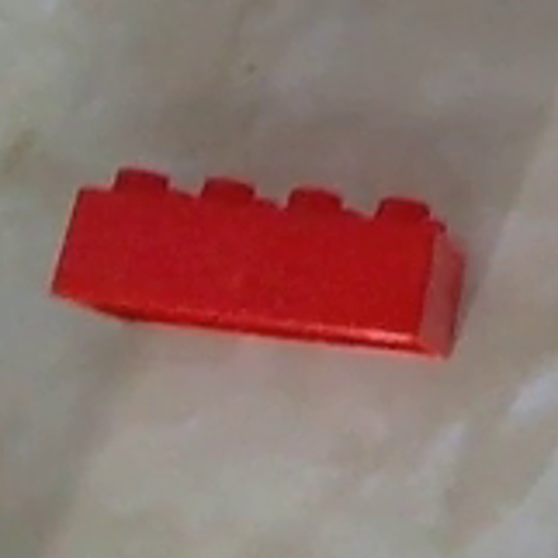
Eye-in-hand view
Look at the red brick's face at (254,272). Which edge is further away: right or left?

Left

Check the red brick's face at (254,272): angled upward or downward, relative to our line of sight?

Up

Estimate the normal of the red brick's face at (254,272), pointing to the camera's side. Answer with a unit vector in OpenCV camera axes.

(-0.26, -0.17, -0.95)

